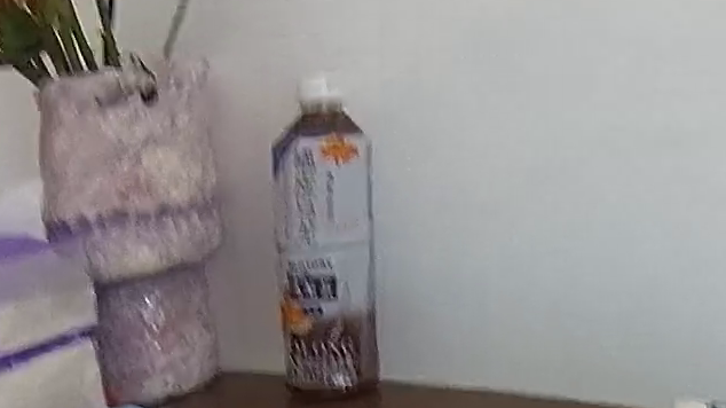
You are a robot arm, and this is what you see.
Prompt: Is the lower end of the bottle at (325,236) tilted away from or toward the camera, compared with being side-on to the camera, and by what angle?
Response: 5° away from the camera

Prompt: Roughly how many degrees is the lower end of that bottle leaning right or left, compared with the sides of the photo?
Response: 2° right

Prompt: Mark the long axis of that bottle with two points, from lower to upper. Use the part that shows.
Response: (333,397) and (322,76)

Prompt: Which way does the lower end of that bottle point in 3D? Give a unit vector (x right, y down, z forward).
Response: (0.04, 1.00, 0.05)

